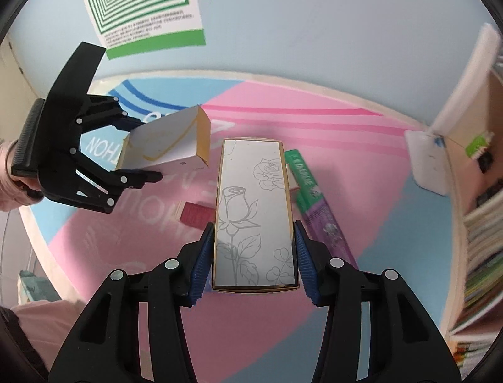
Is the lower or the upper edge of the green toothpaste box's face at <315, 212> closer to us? lower
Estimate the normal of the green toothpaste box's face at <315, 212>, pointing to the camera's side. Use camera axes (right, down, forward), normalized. [-0.09, -0.45, -0.89]
